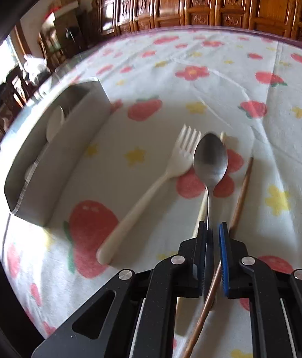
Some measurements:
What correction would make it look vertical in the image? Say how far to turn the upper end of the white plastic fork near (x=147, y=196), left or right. turn it left by 39°
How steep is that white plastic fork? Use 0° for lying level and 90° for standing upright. 0°
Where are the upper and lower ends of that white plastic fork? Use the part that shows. (x=202, y=134) and (x=99, y=262)
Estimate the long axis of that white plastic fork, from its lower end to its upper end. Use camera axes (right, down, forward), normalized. (0.66, -0.74, 0.13)
